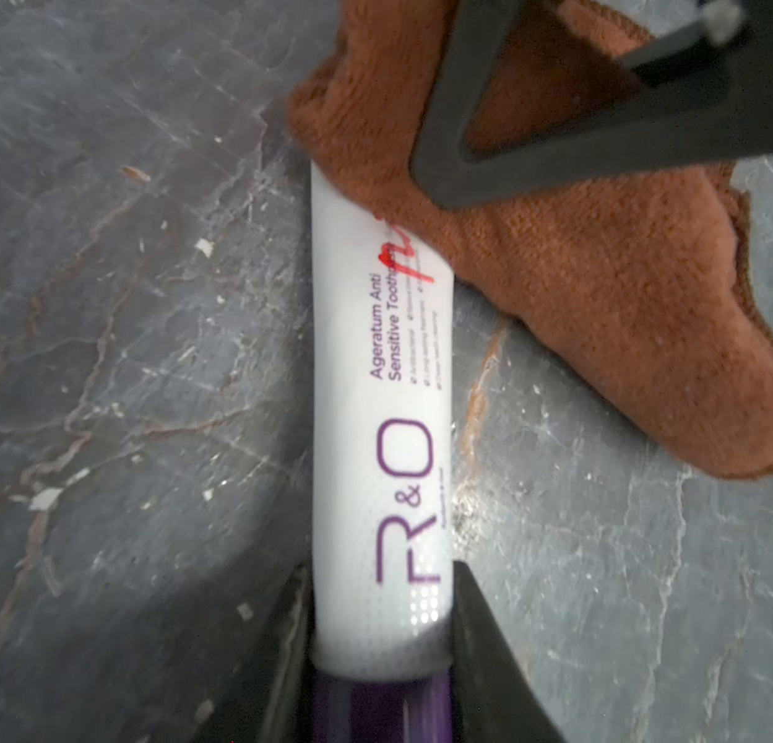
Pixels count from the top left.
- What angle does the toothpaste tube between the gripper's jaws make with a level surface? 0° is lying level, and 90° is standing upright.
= 11°.
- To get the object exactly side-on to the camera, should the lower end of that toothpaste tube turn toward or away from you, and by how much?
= Turn it 25° away from me.
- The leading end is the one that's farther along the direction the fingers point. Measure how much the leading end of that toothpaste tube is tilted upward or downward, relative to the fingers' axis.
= 37° up.
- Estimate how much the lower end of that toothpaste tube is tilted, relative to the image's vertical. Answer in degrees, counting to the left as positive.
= -2
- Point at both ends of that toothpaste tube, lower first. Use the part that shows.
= 389,742 and 369,163
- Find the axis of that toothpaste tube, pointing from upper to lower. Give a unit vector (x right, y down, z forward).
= (0.04, 0.91, -0.42)
